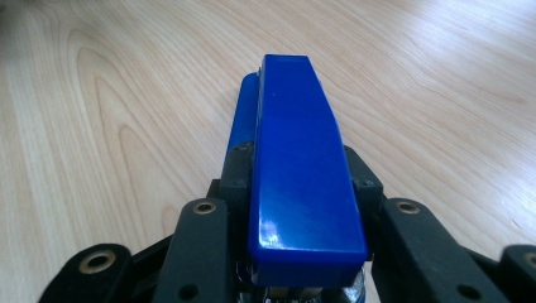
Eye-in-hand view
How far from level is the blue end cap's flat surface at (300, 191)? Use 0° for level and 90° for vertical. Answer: 7°
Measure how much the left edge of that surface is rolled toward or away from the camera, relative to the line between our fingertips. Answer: 1° toward
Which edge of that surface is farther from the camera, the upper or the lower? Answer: Upper
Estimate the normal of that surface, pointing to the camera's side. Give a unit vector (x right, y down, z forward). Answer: x=0.03, y=-0.70, z=-0.71
